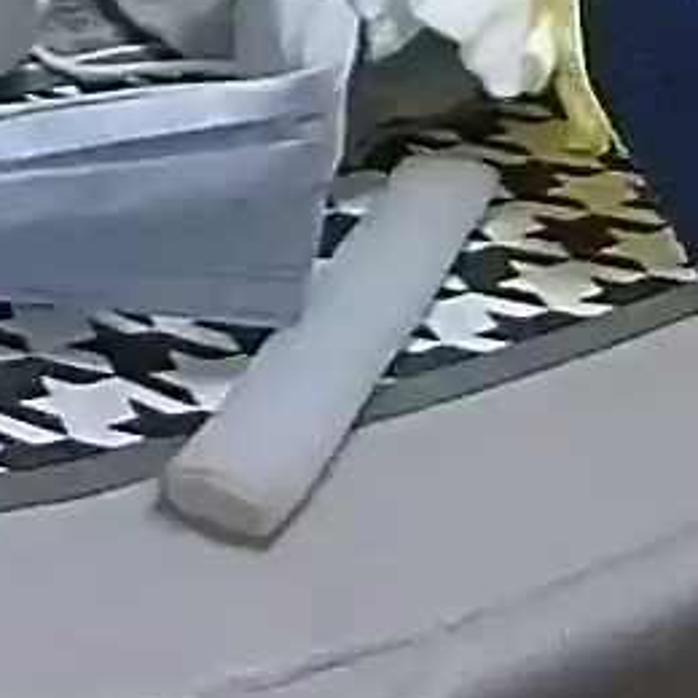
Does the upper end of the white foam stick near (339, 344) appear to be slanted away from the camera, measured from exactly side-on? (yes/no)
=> Yes
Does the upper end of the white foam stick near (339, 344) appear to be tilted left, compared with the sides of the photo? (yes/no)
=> No
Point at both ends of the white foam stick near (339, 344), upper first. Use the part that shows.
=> (463, 150) and (205, 532)
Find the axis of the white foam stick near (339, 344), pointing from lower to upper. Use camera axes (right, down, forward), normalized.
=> [0.36, -0.59, 0.72]
